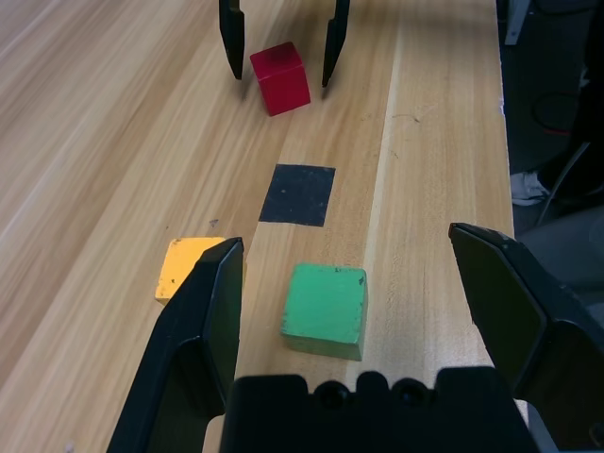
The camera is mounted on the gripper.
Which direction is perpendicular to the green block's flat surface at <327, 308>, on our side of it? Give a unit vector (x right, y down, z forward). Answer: x=-0.17, y=-0.50, z=-0.85
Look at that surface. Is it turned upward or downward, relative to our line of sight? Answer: Up
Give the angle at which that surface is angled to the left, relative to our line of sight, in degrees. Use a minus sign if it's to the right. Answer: 7
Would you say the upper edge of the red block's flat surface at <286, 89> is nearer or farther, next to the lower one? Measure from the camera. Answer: Nearer
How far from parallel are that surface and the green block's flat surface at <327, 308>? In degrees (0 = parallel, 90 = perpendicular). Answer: 83 degrees
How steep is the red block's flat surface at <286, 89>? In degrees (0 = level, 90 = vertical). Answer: 85 degrees
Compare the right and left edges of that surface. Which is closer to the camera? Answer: Left
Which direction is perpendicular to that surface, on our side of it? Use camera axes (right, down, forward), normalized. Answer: x=0.26, y=0.73, z=-0.63
